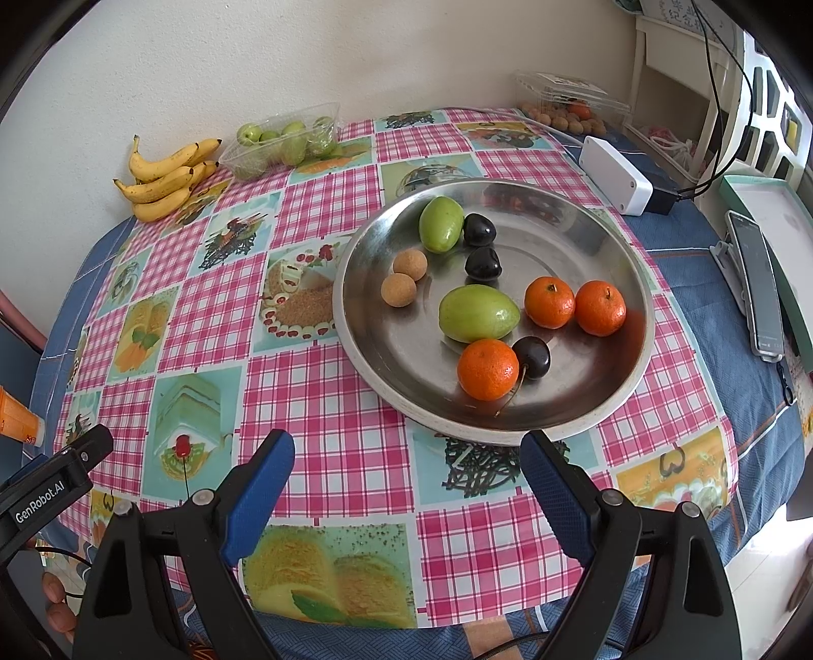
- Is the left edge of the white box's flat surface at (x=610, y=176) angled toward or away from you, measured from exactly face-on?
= Away
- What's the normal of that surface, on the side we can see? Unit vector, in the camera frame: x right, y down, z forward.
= x=-1.00, y=0.07, z=-0.06
